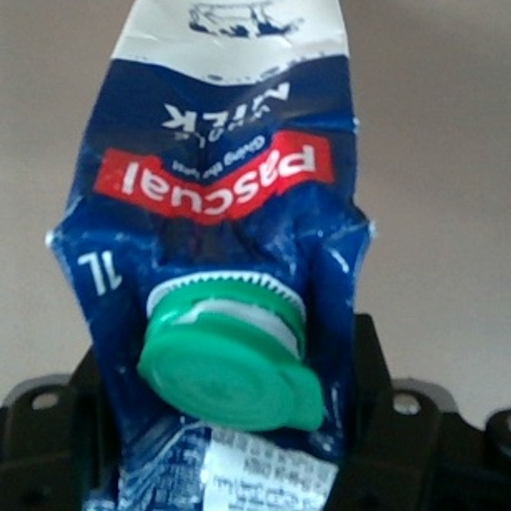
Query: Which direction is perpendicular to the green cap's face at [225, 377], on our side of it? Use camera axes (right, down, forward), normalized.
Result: x=-0.17, y=0.68, z=-0.71
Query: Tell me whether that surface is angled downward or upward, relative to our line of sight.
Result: down
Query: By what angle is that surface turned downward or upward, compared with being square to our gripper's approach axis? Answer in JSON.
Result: {"direction": "down", "degrees": 24}
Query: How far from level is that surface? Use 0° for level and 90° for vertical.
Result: 7 degrees
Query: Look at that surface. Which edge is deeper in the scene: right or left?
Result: left
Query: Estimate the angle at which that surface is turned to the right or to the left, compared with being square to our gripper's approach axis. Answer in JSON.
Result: {"direction": "left", "degrees": 9}
